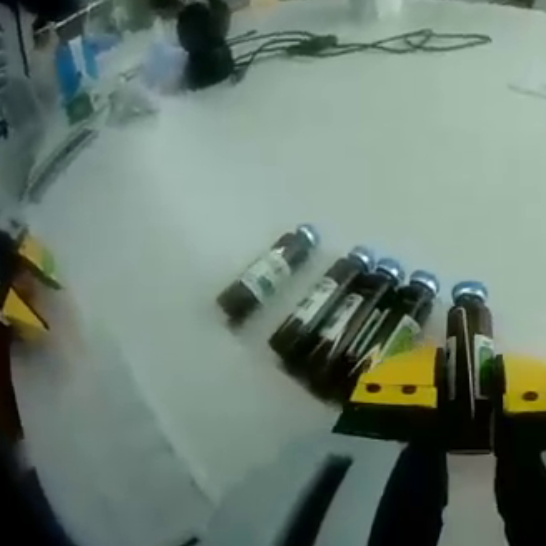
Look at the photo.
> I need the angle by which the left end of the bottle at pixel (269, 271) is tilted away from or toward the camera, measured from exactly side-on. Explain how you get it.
Ends: left (227, 314); right (314, 229)
Axis, right to left (right, down, forward): (-0.72, 0.66, -0.21)
Result: 12 degrees toward
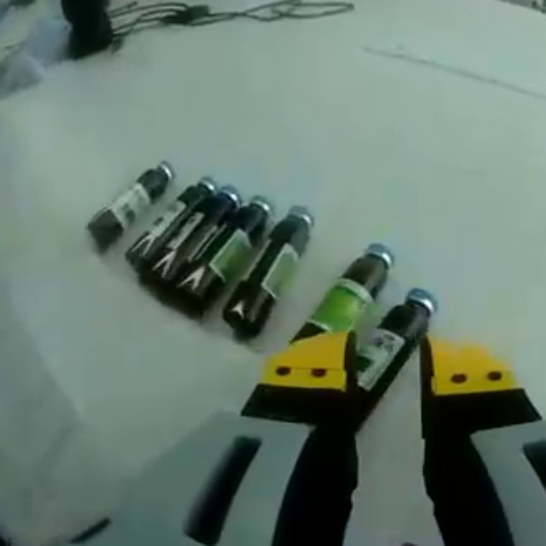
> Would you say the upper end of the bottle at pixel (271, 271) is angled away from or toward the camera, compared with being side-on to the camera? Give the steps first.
Ends: upper (308, 210); lower (235, 333)
Axis, lower to upper (right, down, forward): (0.47, -0.78, 0.41)
Result: away
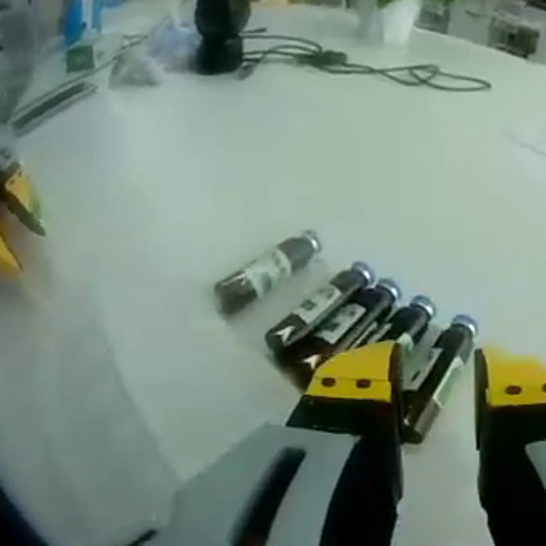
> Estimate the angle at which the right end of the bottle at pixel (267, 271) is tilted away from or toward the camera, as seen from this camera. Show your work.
Ends: right (318, 237); left (217, 304)
Axis, left to right (right, down, forward): (0.80, -0.53, 0.30)
Result: 17 degrees away
